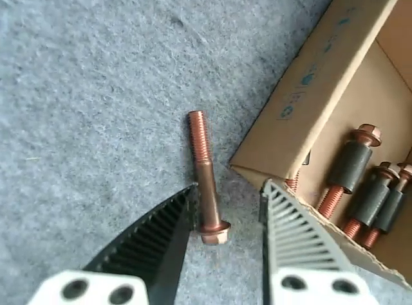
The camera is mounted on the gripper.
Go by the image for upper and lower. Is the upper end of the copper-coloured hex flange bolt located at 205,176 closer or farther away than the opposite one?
Closer.

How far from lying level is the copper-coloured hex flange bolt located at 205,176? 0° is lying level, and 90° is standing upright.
3 degrees.

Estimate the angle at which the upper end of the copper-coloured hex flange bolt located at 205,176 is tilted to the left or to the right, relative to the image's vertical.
To the left by 8 degrees.

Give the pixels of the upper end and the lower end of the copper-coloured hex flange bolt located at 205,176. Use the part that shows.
196,110 and 215,244

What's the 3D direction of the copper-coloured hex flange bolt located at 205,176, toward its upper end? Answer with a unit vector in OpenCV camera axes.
[-0.14, -0.99, -0.08]

